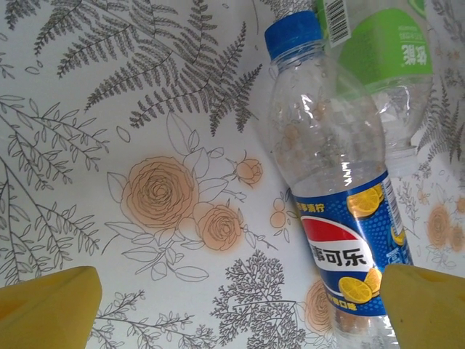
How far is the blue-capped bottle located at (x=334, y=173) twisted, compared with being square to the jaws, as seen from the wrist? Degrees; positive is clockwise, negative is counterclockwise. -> -15
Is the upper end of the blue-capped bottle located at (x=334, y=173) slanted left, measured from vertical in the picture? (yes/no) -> Yes.
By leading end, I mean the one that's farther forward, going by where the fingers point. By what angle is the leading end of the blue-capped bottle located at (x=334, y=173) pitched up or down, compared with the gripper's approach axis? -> 67° up.
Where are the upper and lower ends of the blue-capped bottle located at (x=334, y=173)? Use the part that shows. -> (x=293, y=14) and (x=378, y=348)
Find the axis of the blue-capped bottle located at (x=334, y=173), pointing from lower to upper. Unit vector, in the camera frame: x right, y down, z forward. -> (-0.26, -0.96, -0.04)
